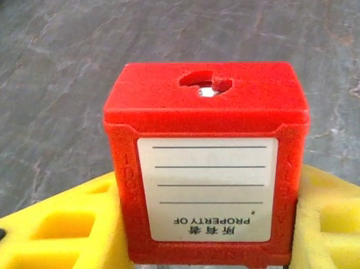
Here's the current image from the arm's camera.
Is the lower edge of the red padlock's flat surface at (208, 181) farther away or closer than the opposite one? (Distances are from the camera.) farther away
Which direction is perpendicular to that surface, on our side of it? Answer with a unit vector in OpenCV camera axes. x=-0.11, y=0.54, z=-0.84
